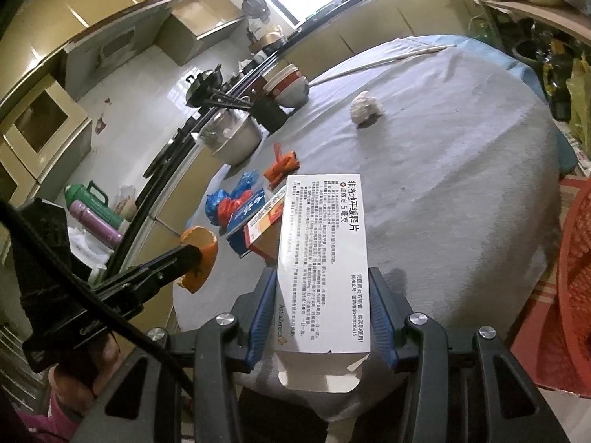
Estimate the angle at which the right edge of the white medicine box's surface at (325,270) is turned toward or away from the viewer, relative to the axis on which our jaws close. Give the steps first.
Normal (right, down, forward): [-0.15, -0.50, -0.85]
Line between the fingertips: [1.00, 0.01, -0.09]
Result: toward by 4°
